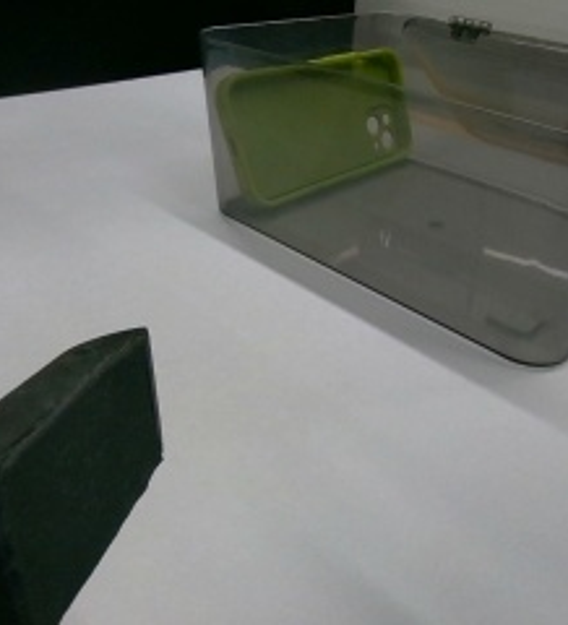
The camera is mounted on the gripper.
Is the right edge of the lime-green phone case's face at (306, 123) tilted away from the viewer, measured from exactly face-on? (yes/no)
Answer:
No
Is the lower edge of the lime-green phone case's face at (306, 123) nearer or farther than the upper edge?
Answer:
Farther
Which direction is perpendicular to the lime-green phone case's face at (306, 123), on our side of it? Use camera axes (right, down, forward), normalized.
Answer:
(-0.74, 0.41, -0.54)
